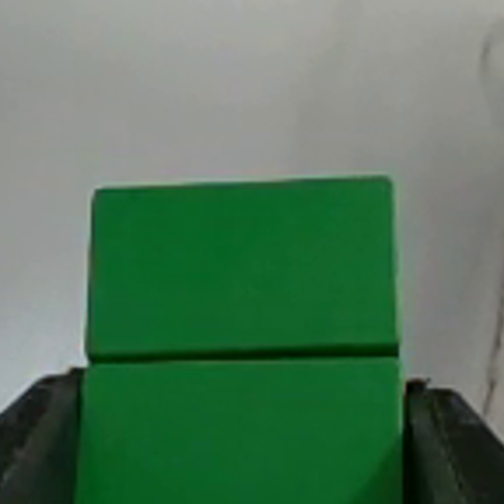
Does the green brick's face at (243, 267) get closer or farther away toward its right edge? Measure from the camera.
closer

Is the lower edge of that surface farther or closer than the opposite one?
closer

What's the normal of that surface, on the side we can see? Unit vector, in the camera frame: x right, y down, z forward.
[-0.13, -0.44, -0.89]

